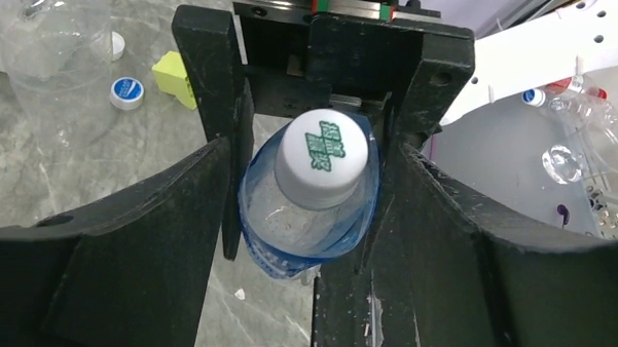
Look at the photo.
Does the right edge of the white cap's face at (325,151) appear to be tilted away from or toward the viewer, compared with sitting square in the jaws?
Away.
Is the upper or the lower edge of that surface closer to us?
Lower.
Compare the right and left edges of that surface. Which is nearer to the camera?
Left.
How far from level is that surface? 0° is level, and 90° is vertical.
18 degrees.
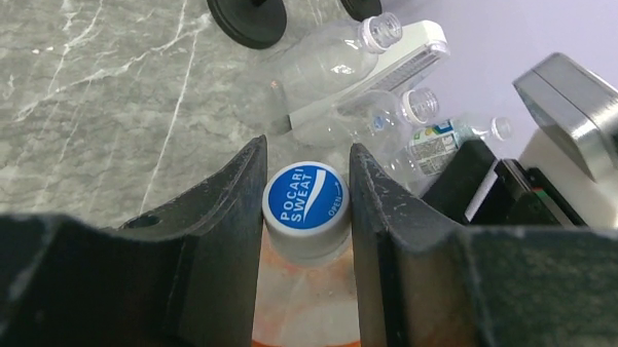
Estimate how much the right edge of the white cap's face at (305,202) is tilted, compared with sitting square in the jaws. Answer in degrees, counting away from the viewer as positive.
-1
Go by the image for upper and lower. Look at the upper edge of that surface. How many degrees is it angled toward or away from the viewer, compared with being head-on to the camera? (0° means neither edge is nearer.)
Away by 35 degrees.
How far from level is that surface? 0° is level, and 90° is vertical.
50 degrees.
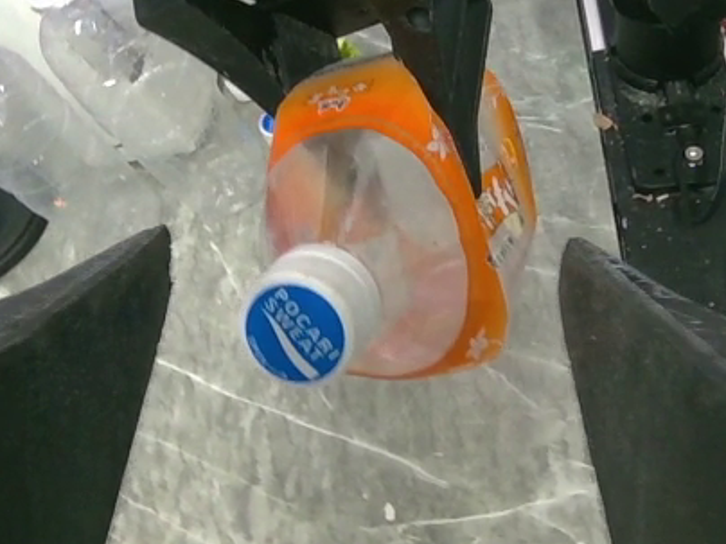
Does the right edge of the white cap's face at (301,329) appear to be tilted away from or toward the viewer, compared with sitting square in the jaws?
Toward.
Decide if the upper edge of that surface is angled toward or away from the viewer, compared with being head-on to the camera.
Toward.
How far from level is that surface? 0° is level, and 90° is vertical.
42 degrees.
